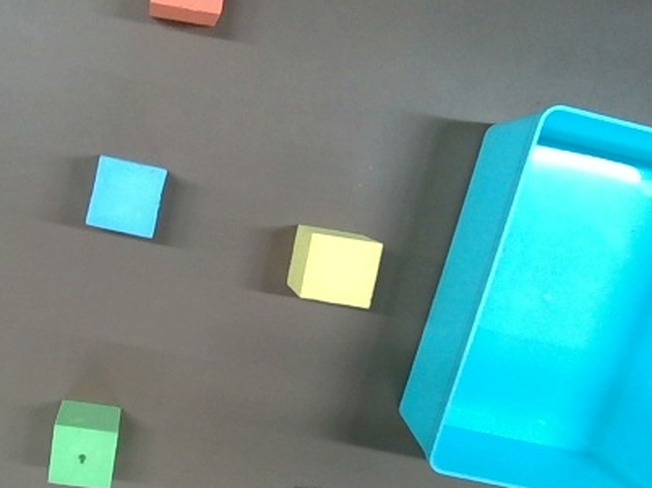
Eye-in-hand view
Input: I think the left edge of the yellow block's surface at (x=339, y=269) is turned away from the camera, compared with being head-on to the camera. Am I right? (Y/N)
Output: N
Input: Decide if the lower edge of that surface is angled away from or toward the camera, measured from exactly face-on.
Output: Away.
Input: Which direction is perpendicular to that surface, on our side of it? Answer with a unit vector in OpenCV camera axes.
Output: [0.22, 0.13, -0.97]
